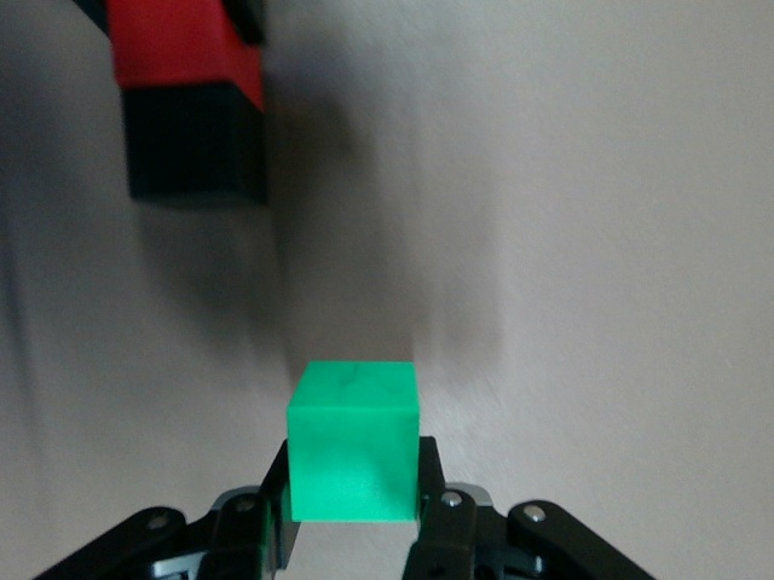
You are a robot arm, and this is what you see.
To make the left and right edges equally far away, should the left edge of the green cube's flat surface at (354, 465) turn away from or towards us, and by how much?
Turn it 4 degrees towards us

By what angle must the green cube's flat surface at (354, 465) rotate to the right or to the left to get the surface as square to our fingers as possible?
Turn it 1 degree right

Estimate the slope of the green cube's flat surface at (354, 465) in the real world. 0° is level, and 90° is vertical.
3 degrees

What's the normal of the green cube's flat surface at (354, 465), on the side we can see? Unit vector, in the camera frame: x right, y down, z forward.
x=-0.01, y=0.06, z=-1.00

